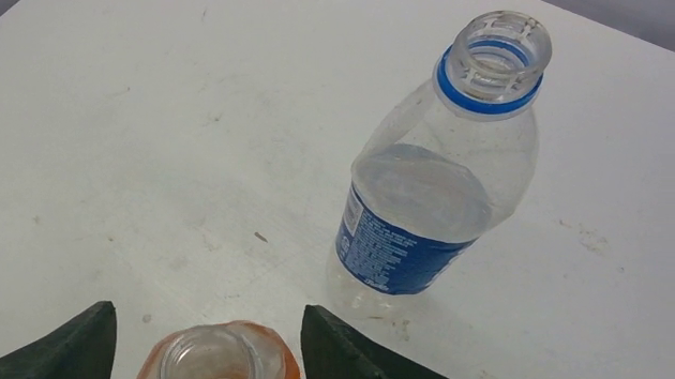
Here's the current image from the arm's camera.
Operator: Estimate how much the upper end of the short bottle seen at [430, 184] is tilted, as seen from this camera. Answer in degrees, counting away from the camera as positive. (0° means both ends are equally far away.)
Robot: -55
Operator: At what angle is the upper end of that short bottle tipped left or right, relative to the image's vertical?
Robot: right by 34 degrees
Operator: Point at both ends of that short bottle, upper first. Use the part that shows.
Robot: [539, 20] and [342, 315]
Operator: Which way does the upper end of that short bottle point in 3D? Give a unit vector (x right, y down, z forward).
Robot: (0.20, -0.57, -0.80)
